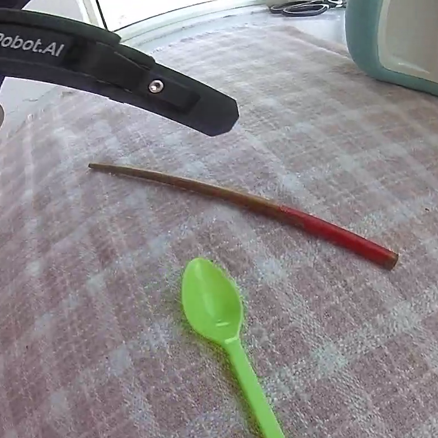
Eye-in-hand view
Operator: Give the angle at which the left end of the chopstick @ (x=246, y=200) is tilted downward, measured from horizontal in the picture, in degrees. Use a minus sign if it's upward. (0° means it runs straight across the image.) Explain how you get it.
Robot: Ends: left (x=89, y=164); right (x=397, y=261)
Result: -18
